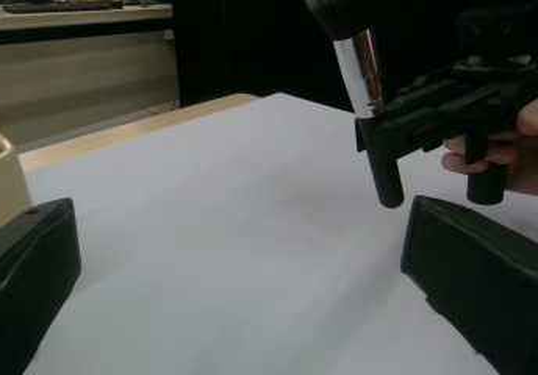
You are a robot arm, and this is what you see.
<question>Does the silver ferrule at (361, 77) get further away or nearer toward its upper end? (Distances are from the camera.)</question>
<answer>nearer</answer>
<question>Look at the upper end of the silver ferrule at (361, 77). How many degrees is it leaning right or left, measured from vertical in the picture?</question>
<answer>14 deg left</answer>
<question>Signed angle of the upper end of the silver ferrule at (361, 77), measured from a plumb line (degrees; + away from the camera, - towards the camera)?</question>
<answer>-15</answer>
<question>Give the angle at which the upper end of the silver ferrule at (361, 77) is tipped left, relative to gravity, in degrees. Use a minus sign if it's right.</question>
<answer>25</answer>
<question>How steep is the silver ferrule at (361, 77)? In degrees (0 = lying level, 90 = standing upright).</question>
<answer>62 deg</answer>
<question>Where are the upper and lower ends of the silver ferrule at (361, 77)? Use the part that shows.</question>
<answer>(351, 36) and (371, 117)</answer>
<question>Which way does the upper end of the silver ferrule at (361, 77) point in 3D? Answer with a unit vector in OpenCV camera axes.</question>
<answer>[-0.35, -0.74, -0.57]</answer>
